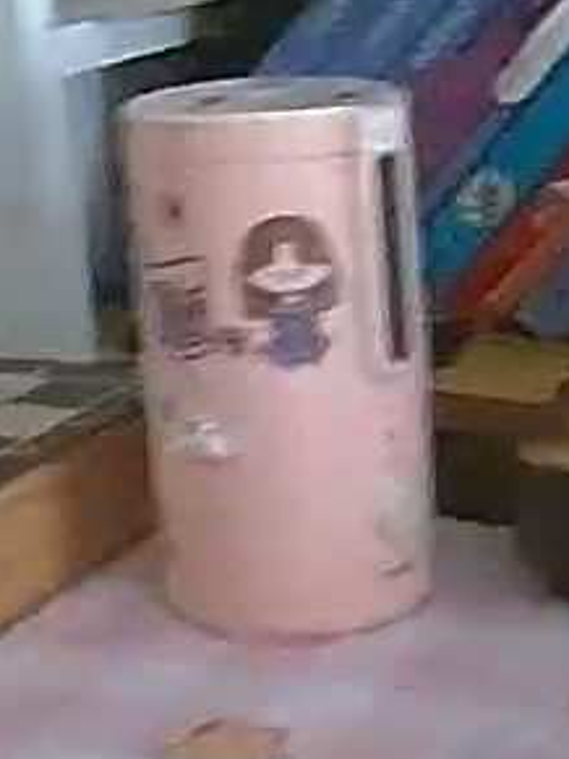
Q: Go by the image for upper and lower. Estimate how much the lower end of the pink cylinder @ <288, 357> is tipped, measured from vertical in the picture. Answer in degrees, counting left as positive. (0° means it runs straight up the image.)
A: -5
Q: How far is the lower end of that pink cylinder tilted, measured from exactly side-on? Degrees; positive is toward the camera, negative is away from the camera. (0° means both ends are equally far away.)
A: -15
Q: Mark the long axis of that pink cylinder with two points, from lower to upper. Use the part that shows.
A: <310, 636> and <262, 80>
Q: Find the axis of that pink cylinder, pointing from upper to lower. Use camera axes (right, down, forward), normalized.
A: (0.07, 0.96, 0.26)
